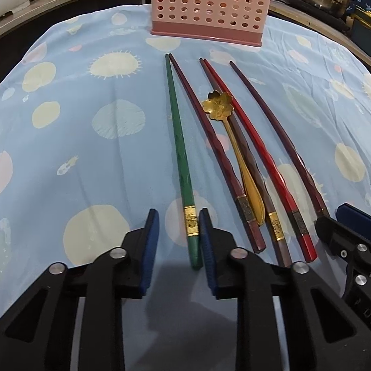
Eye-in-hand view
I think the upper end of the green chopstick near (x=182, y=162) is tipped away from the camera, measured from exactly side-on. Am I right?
yes
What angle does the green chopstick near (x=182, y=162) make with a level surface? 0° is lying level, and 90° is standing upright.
0°
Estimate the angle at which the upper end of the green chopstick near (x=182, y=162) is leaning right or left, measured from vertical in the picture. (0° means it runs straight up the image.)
left by 8°
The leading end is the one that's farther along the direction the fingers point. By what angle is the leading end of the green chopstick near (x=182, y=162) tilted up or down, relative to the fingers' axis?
up by 41°
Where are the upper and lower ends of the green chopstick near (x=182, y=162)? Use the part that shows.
(x=166, y=54) and (x=197, y=270)
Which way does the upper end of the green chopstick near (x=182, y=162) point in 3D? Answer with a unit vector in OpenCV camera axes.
(-0.13, -0.89, 0.44)
